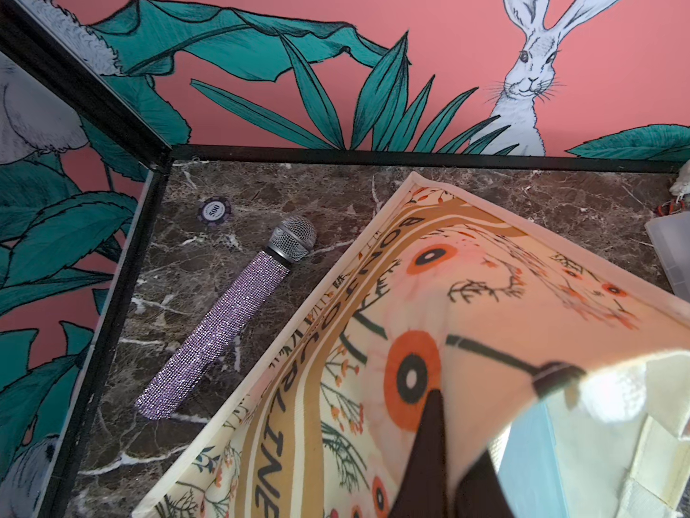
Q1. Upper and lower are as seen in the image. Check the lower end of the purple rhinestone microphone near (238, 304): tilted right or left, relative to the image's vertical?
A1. left

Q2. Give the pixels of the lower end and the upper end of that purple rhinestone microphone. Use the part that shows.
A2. (144, 416) and (308, 221)

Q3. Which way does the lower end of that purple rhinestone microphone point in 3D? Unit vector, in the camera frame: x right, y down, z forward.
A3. (-0.60, 0.79, -0.09)

